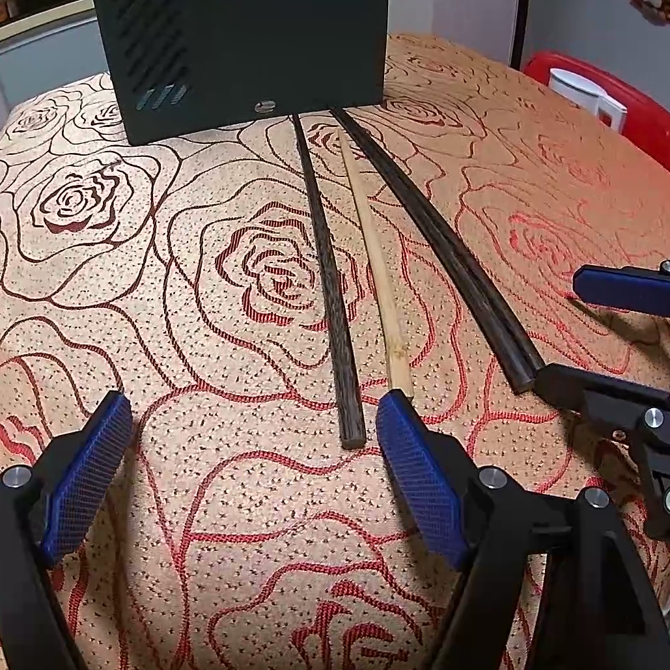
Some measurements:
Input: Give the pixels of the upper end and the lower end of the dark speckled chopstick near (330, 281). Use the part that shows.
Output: (295, 114) and (355, 449)
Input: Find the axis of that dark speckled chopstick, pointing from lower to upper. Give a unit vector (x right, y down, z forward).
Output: [-0.12, -0.79, 0.60]
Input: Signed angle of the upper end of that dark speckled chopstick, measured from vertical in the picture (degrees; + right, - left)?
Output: -10
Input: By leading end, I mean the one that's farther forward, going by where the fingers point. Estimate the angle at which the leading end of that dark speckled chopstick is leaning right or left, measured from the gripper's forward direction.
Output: Right by 1 degree.
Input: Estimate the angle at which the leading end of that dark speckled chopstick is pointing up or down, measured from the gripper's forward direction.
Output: Up by 31 degrees.
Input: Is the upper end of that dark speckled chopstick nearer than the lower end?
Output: No.
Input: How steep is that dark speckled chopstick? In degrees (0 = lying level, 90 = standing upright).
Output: 1 degree.
